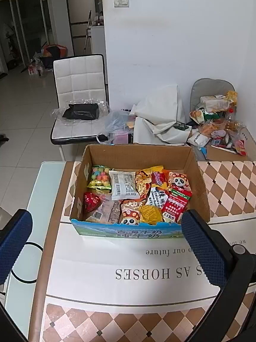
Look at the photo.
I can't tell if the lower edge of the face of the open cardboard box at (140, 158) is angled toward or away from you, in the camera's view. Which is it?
Away from me

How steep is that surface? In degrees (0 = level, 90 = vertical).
86 deg

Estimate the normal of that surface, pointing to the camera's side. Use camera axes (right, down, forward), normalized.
[-0.01, 0.73, -0.68]

